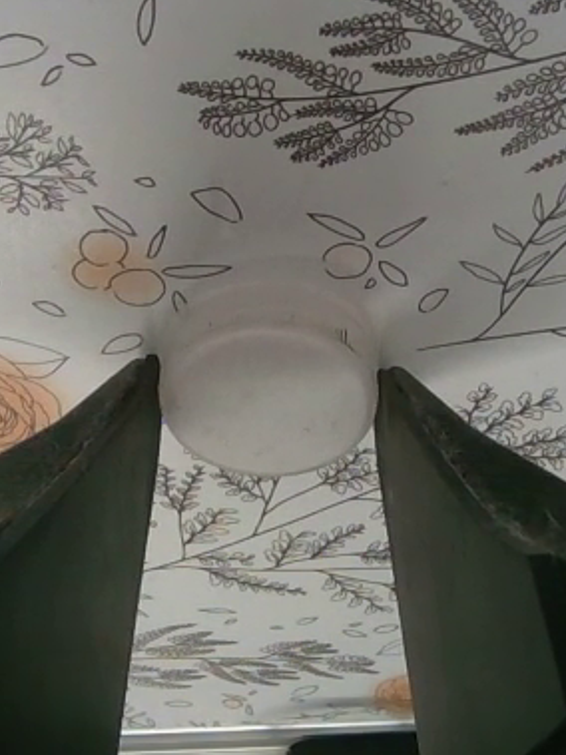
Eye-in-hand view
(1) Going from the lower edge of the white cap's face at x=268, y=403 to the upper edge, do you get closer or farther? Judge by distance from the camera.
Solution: closer
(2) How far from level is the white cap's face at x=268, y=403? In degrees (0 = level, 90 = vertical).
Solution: 6°
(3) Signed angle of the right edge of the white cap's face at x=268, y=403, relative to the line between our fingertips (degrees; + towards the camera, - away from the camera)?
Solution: 1
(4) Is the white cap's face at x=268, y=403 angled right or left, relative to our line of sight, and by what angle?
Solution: 2° left
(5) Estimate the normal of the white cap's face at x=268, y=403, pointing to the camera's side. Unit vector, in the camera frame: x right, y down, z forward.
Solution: [-0.01, 0.63, -0.78]
